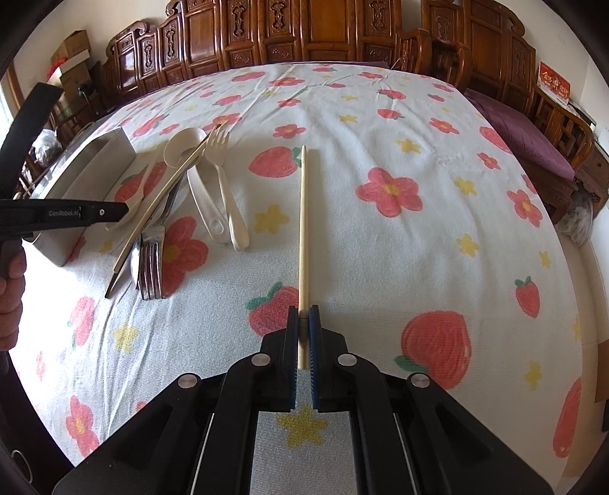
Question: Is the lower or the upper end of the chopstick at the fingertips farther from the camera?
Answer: upper

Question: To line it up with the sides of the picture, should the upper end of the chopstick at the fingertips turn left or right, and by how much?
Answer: 0 deg

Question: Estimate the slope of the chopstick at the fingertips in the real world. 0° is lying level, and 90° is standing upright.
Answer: 1 deg

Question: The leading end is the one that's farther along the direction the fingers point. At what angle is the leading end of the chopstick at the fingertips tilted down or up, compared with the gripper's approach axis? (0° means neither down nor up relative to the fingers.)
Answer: up by 43 deg

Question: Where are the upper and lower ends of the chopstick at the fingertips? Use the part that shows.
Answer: <304, 146> and <303, 369>

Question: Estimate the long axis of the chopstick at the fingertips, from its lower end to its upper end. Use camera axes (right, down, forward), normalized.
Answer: x=0.00, y=-0.82, z=0.57

